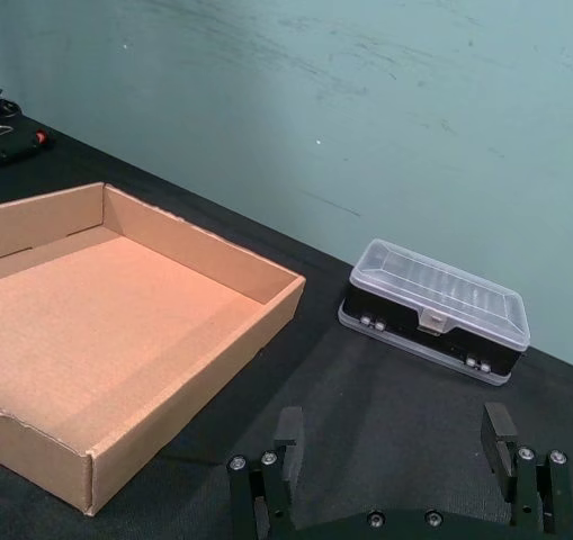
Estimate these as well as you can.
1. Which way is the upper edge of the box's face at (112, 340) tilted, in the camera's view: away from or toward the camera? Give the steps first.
Normal (right, down, forward): (0.24, -0.83, -0.50)
Result: away
